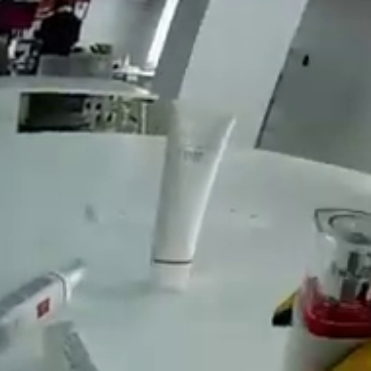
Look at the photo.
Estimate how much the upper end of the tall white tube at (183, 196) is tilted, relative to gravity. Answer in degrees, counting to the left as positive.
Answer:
1
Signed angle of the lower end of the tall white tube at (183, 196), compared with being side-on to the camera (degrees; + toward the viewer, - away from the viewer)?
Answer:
-17
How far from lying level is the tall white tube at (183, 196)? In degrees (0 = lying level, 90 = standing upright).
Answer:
88°
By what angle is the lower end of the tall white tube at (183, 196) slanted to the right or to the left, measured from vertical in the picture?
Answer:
13° left
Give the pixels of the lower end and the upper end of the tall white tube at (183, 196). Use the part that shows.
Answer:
(166, 288) and (206, 107)
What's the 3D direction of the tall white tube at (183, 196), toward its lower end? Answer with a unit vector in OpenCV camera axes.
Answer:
(-0.19, 0.95, 0.25)
